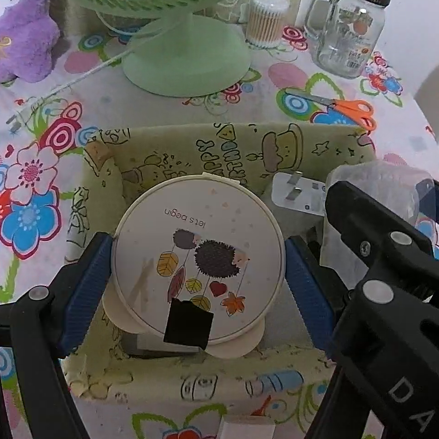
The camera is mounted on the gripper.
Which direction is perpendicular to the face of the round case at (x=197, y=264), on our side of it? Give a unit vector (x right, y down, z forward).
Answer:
x=0.08, y=-0.22, z=-0.97
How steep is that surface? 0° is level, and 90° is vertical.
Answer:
8°
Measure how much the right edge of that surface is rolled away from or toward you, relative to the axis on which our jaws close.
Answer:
1° toward
